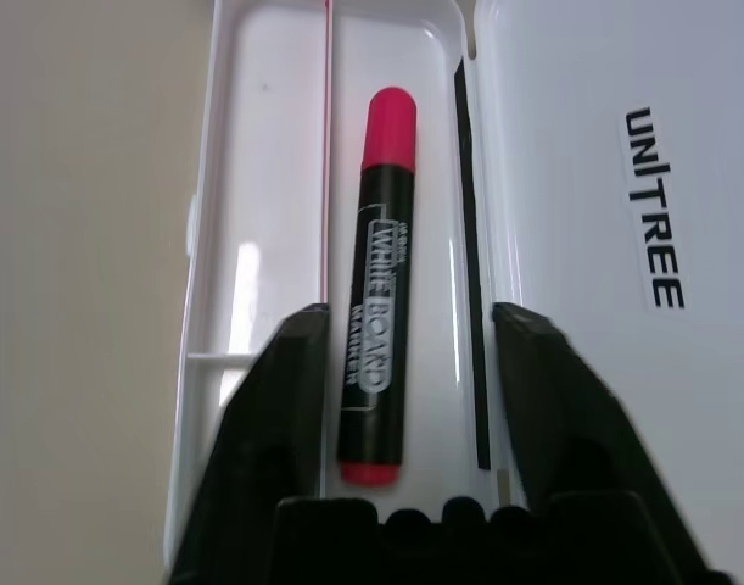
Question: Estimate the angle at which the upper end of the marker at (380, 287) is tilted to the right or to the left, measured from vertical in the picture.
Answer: 3 degrees to the right

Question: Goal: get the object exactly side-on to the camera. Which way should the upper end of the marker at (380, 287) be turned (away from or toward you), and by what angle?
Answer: turn it 19 degrees toward me

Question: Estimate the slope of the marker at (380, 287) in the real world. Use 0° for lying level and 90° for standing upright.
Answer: 1 degree

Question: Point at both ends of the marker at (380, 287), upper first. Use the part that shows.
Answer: (391, 88) and (370, 485)

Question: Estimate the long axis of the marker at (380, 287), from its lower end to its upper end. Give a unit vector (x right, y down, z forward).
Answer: x=0.06, y=-0.96, z=0.27

